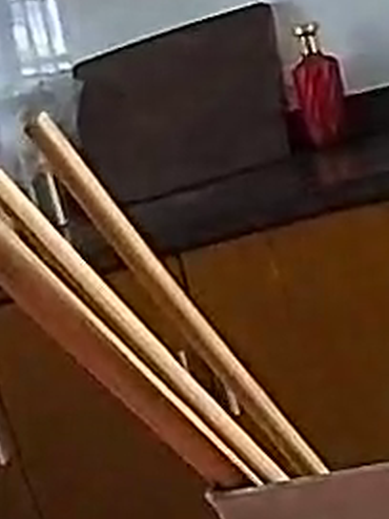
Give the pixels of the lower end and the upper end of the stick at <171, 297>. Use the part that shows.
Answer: <319, 477> and <30, 116>
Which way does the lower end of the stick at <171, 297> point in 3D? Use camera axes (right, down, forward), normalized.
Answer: (0.57, 0.72, 0.39)
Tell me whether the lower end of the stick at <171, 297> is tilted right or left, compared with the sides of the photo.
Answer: Right
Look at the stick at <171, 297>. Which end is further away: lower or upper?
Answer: Lower
